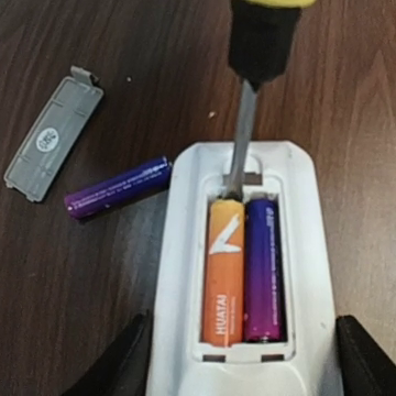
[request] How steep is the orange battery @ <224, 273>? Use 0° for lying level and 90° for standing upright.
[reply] 17°
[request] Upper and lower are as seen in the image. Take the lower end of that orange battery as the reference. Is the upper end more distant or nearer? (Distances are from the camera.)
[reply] more distant
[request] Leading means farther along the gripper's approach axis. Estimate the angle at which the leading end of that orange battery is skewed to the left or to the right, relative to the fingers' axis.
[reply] 1° to the right
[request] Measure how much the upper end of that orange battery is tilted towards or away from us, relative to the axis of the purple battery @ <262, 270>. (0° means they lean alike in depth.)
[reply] 2° towards us
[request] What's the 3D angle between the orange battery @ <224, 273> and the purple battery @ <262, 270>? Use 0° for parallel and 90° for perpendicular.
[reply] 3°
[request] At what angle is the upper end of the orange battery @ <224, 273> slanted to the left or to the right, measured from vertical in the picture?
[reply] 2° to the right
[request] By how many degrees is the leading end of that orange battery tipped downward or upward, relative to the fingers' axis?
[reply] 25° upward
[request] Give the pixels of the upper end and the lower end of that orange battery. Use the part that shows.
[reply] <227, 200> and <221, 346>
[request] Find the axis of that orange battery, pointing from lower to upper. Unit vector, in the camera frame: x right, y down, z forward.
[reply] [0.09, -0.85, 0.52]
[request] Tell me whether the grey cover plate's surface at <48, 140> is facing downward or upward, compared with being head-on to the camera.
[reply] upward
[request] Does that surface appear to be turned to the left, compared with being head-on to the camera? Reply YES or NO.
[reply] YES
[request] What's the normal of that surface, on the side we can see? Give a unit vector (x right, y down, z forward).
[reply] [-0.13, -0.26, -0.96]
